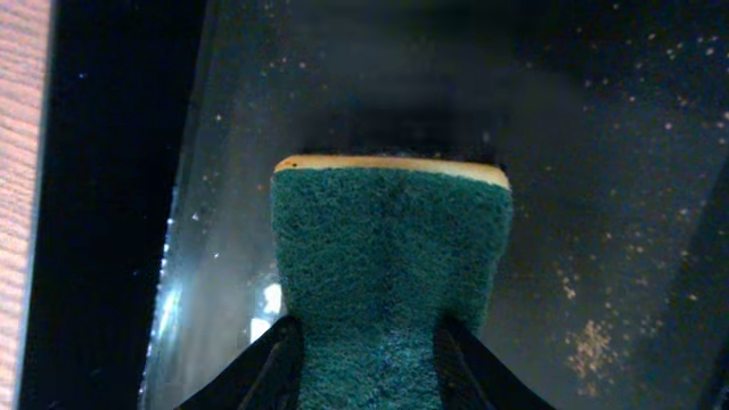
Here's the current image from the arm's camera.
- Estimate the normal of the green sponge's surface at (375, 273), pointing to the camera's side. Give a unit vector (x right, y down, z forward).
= (-0.03, 0.23, -0.97)
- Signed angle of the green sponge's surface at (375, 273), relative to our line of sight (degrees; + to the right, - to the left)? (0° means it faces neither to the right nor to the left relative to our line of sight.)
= 0
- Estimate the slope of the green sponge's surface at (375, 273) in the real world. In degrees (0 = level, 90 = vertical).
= 5 degrees
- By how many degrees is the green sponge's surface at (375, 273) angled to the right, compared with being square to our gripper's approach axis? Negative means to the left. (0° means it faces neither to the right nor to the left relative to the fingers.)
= -1
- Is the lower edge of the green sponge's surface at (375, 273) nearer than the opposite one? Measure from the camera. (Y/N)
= N
